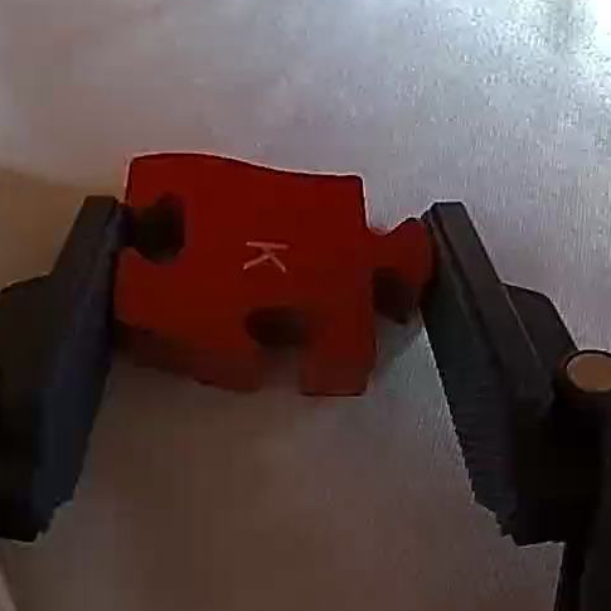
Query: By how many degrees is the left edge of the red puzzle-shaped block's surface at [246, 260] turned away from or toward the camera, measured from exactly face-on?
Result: 1° toward
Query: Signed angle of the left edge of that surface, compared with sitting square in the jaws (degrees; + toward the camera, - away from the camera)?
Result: 1
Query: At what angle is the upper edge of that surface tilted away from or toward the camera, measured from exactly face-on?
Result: 26° away
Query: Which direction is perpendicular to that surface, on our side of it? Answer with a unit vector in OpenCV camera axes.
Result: [0.08, -0.38, -0.92]
